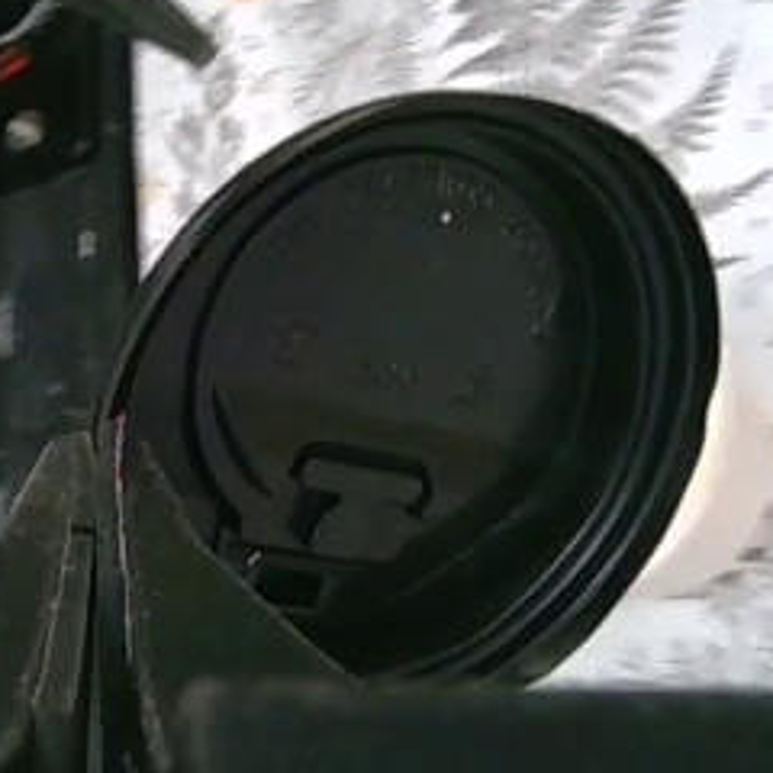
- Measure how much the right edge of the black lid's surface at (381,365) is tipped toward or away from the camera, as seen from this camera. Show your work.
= Normal (right, down, forward): x=0.37, y=0.26, z=-0.89
Result: Away by 22 degrees.
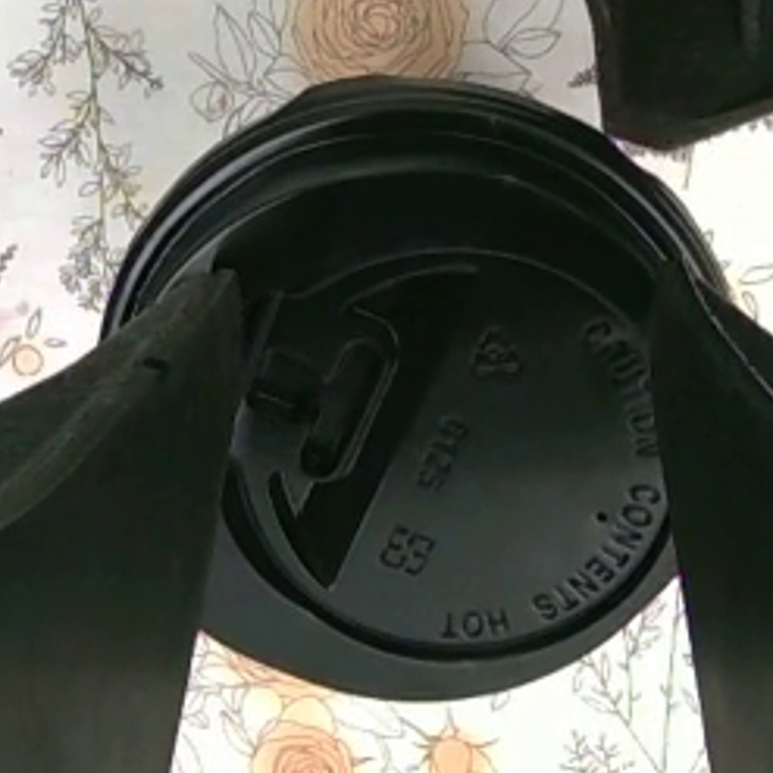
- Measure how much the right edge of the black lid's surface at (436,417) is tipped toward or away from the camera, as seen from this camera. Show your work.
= Normal (right, down, forward): x=-0.04, y=0.46, z=-0.89
Result: 0 degrees.
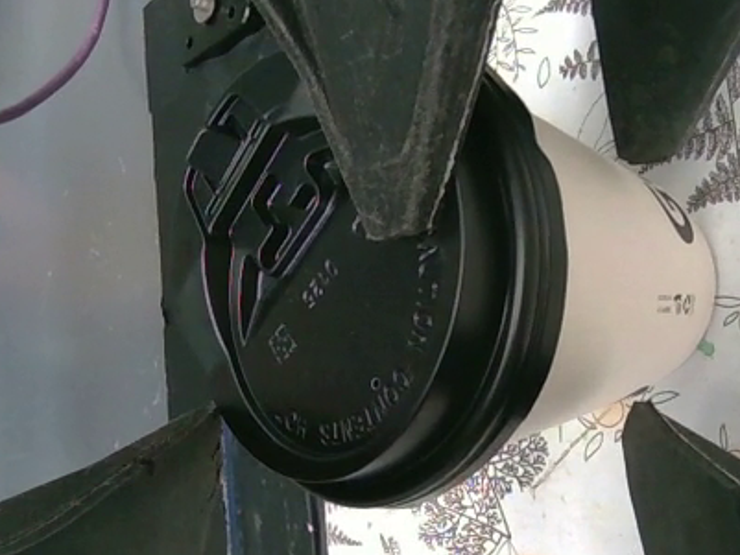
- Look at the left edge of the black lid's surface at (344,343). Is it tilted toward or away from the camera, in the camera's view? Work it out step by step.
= Normal (right, down, forward): x=-0.74, y=-0.05, z=-0.67
Result: Away.
